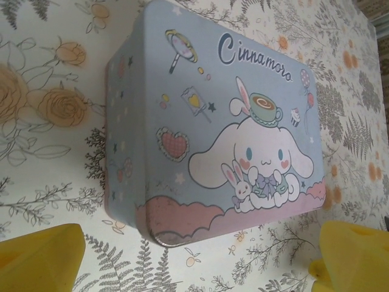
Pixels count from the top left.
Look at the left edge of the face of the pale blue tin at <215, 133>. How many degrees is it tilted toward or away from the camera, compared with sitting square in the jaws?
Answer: Toward by 38°
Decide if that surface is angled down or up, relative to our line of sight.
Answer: Up
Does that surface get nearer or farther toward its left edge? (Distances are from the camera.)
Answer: Nearer
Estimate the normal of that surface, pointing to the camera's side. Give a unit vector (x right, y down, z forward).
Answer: [0.59, -0.11, -0.80]
